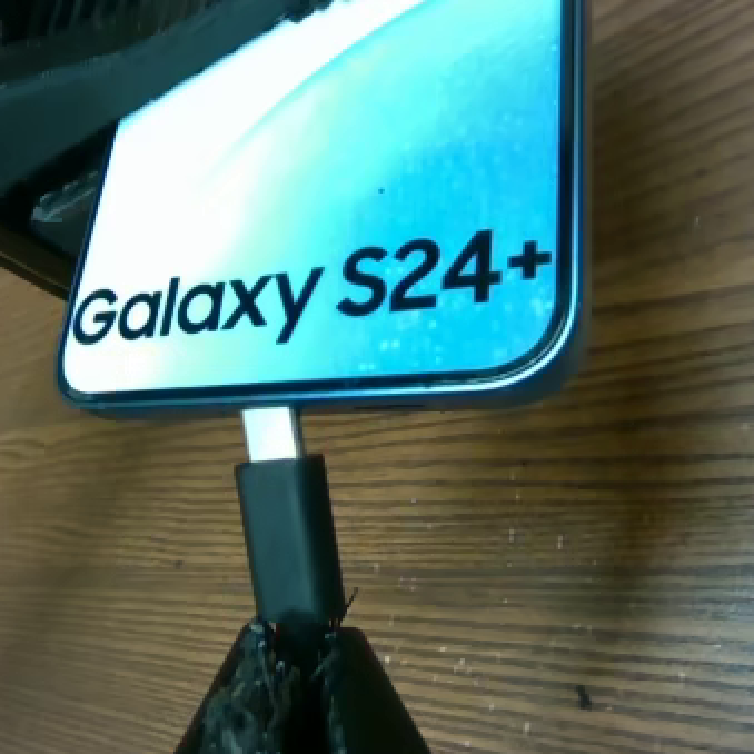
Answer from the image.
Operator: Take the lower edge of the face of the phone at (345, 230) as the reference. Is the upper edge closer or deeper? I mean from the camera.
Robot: deeper
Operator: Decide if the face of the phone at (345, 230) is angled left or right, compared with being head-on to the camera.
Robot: left
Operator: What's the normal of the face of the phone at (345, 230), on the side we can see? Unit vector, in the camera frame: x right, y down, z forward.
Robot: [-0.38, -0.33, -0.86]
